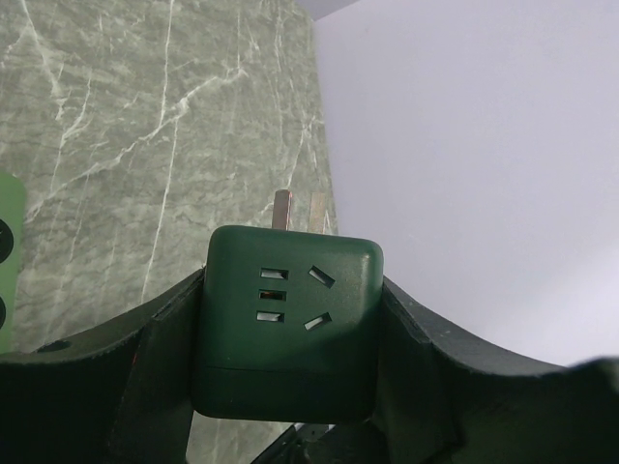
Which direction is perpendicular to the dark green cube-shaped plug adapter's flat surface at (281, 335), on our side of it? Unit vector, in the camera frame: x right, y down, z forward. (0.11, -0.14, -0.98)
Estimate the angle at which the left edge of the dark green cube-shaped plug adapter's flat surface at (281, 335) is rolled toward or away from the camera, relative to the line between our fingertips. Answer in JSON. {"direction": "toward", "degrees": 7}
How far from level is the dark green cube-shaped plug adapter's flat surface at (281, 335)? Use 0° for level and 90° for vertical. 54 degrees.
